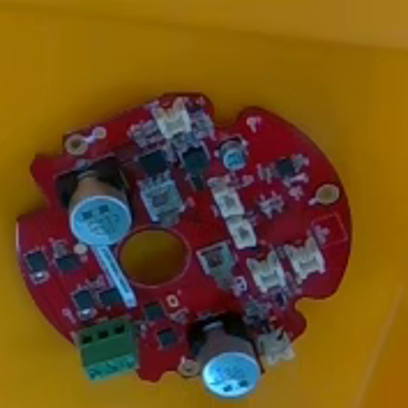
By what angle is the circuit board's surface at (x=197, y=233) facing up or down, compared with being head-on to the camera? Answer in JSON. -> {"direction": "down", "degrees": 33}
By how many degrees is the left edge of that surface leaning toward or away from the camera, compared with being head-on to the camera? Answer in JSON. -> {"direction": "toward", "degrees": 11}
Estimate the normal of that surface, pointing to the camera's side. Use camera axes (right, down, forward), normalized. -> [0.16, 0.51, -0.84]
